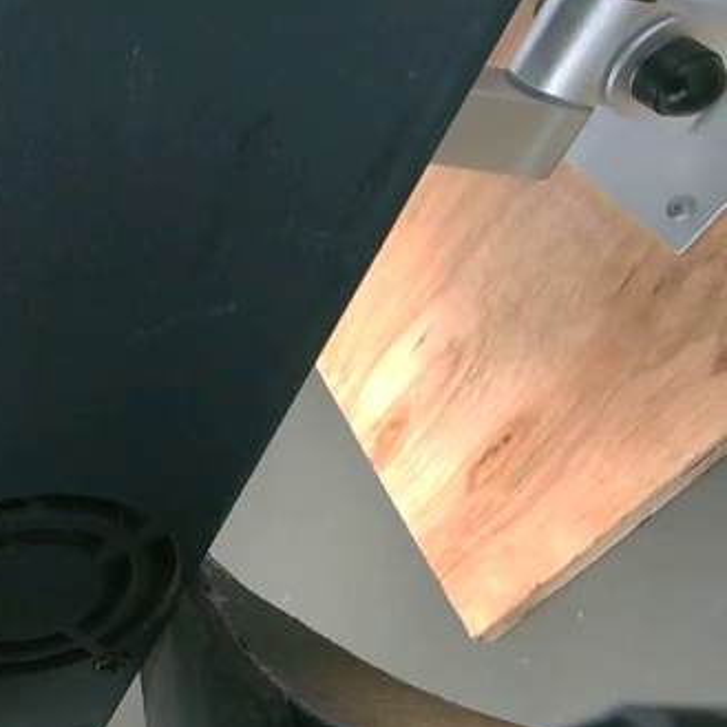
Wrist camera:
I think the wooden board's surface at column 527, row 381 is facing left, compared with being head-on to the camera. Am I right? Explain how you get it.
Normal (right, down, forward): [-0.77, -0.10, -0.63]
Result: Yes
